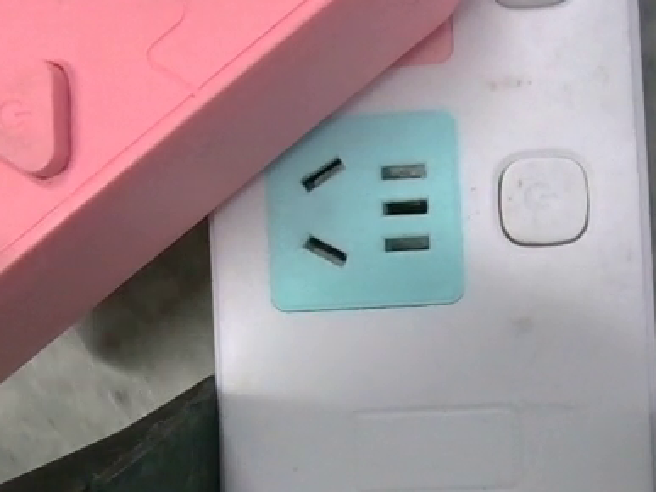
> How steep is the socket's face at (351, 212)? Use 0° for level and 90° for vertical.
3 deg.
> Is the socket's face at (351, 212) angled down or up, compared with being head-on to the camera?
Up.
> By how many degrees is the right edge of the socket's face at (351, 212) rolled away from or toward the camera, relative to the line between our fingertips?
0 deg.
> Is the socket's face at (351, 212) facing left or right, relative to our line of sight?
Left.
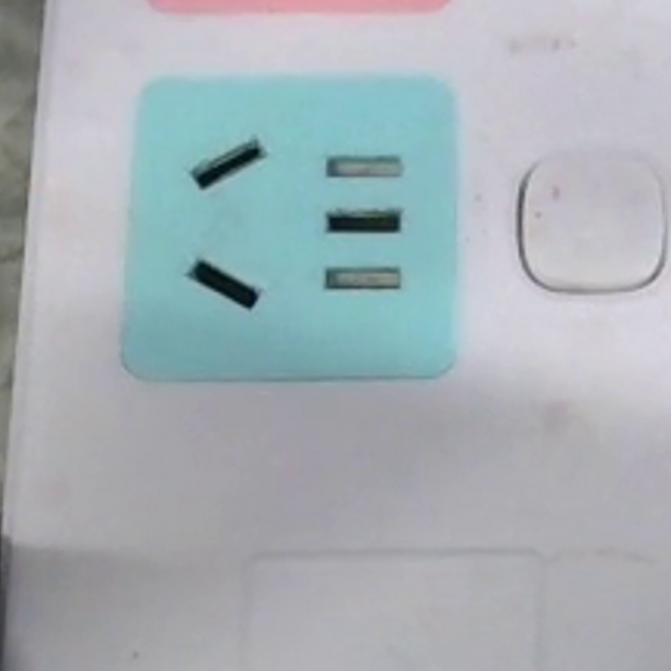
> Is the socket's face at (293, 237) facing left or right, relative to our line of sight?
Left.
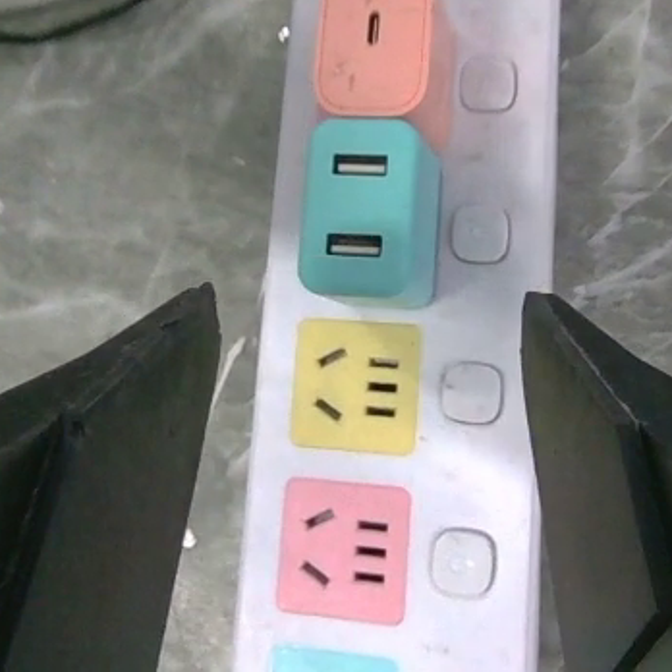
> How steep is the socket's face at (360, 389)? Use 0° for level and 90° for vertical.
0 deg.
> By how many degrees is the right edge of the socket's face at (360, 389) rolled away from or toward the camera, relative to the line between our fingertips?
10 deg toward.
